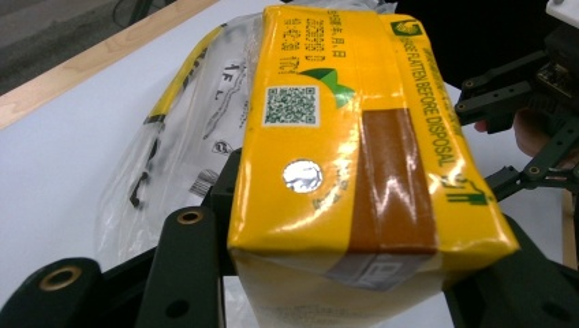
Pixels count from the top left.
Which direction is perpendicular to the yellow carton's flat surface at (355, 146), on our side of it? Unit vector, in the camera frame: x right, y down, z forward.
[0.02, -0.52, -0.85]
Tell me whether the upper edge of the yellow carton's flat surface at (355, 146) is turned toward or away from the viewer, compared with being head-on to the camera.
Away
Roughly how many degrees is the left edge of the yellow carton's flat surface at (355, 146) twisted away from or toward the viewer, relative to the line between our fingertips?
1° toward
